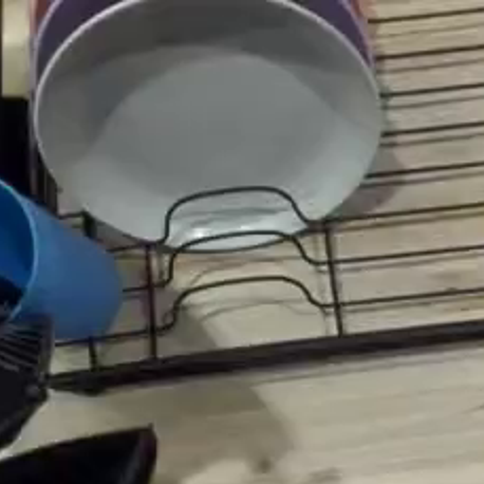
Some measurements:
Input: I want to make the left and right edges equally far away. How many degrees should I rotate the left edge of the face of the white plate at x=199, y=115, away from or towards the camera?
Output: turn it away from the camera by 1 deg
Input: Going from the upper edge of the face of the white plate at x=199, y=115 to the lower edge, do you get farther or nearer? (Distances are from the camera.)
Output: farther
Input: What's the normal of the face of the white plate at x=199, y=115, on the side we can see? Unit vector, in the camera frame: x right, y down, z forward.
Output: [0.05, 0.75, -0.66]
